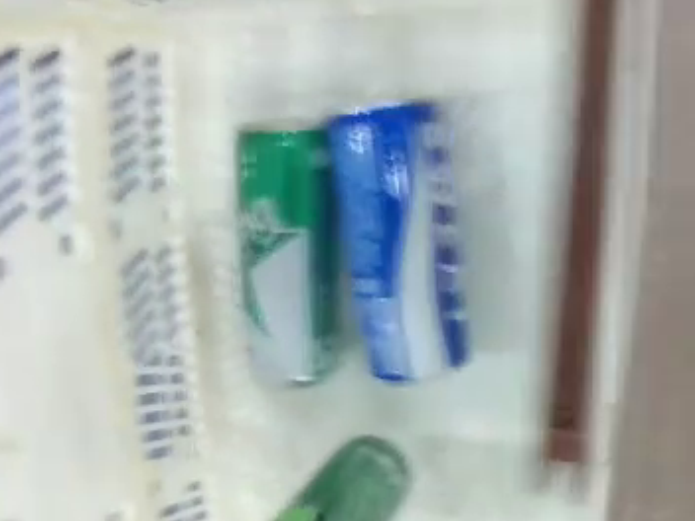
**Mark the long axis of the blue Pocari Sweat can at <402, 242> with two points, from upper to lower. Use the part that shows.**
<387, 104> and <418, 379>

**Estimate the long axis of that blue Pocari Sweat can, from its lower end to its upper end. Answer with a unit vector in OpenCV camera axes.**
x=-0.13, y=-0.98, z=-0.14

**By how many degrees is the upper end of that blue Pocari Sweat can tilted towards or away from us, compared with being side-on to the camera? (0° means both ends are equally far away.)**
8° towards us

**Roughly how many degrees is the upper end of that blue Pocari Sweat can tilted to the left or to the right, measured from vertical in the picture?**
7° to the left

